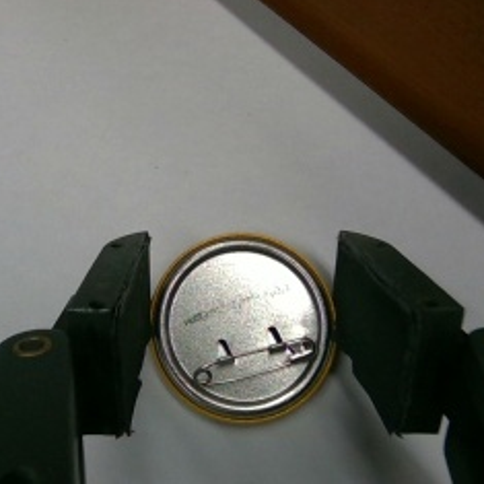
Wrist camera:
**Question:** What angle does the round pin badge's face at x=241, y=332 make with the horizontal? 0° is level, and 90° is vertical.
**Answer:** 3 degrees.

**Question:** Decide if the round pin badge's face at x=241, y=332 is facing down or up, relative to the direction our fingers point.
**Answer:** Up.

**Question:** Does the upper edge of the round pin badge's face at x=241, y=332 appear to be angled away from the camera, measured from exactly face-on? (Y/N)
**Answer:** Y

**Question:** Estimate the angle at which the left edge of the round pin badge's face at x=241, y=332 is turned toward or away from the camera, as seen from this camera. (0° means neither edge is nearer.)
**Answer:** Toward by 1 degree.

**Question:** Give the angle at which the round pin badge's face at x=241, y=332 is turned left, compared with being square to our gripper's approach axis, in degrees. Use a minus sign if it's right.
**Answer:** 5

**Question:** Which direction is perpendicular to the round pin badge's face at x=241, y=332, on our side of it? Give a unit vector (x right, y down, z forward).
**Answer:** (0.01, -0.34, -0.94)

